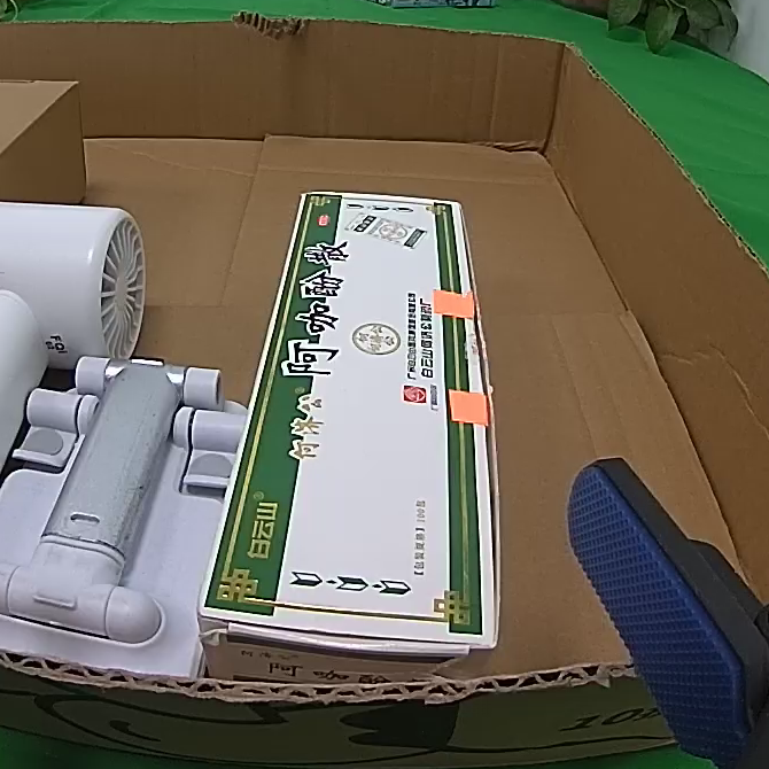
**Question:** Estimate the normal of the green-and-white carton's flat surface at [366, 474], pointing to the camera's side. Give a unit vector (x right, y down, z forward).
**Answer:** [0.09, -0.70, -0.71]

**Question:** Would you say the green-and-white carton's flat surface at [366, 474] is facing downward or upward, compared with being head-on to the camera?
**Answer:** Up

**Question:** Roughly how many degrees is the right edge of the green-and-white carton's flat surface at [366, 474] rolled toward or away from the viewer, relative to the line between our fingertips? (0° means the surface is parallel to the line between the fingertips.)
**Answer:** Toward by 1 deg

